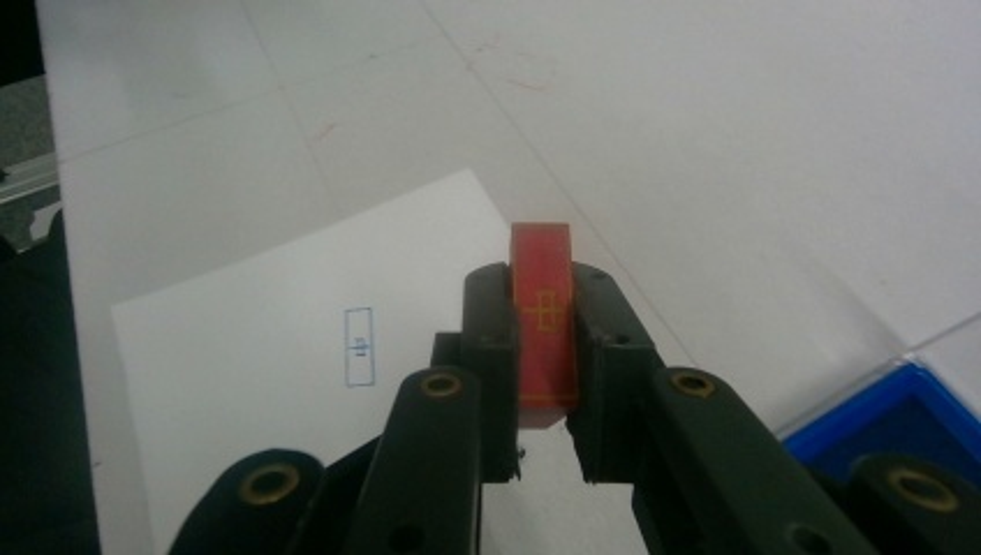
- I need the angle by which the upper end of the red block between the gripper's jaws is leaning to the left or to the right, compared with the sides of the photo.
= Left by 2°
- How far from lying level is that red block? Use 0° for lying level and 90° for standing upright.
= 5°
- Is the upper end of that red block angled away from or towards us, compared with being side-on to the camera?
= Away
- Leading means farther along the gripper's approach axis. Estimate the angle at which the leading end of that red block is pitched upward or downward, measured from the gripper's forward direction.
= Up by 47°
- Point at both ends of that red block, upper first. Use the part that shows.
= (541, 224) and (549, 426)
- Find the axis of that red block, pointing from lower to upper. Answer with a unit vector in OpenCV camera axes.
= [0.01, -0.91, 0.42]
